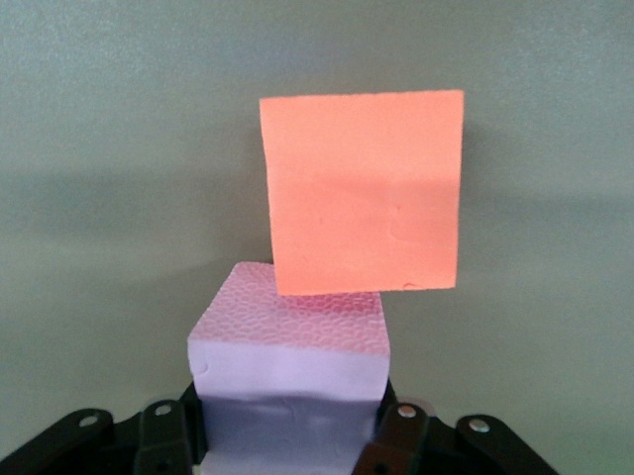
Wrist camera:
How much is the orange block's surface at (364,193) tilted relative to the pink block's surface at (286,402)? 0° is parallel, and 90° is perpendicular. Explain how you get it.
Normal (right, down, forward): [0.00, 0.28, -0.96]
Other normal: [-0.05, 0.31, -0.95]
Result: 4°.
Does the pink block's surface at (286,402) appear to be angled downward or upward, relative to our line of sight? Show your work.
Normal (right, down, forward): [-0.05, 0.31, -0.95]
Result: Down.
